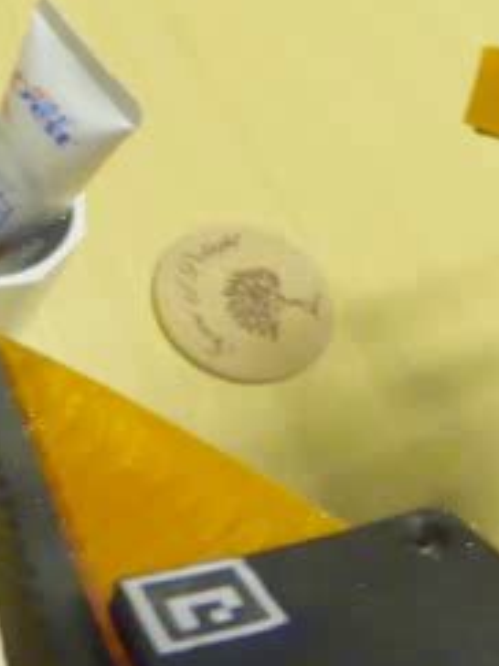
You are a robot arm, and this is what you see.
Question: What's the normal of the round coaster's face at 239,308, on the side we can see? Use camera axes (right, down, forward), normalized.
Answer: (0.44, -0.45, -0.78)

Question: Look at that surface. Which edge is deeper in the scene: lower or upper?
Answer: upper

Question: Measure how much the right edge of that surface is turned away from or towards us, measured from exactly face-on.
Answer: 29 degrees away

